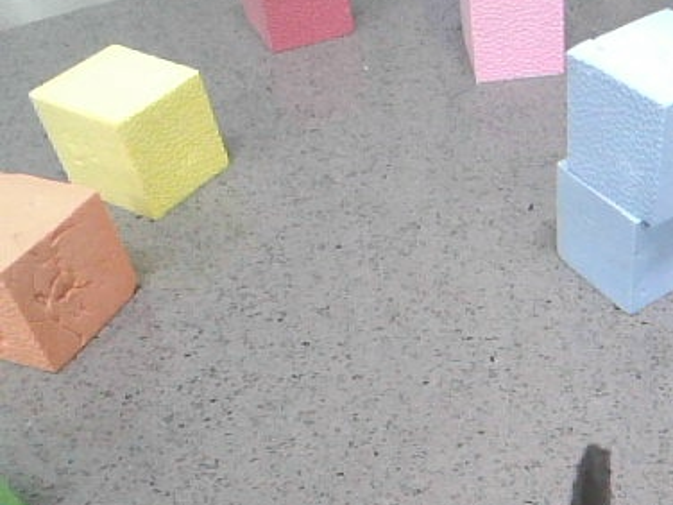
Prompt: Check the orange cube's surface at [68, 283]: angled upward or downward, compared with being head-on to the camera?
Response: Down

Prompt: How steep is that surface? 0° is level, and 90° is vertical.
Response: 89 degrees

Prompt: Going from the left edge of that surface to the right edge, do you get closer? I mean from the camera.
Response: Nope

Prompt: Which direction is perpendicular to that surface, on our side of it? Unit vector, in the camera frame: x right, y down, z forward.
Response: (0.85, 0.21, -0.48)

